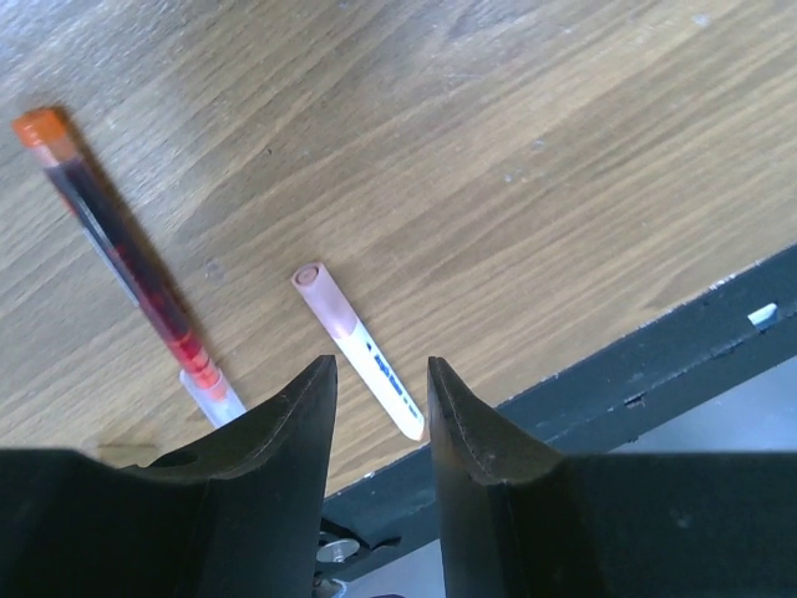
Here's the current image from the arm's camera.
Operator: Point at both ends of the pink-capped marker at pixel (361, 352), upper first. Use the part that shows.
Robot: (303, 266) and (421, 438)
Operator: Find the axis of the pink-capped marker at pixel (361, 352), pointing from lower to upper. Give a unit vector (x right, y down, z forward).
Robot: [-0.32, -0.63, -0.70]
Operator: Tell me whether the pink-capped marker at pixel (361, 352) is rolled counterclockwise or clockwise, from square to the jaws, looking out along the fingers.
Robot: counterclockwise
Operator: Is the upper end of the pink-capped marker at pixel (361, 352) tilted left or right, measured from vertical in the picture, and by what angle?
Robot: 34 deg left
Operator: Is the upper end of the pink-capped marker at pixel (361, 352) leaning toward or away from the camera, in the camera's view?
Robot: toward the camera
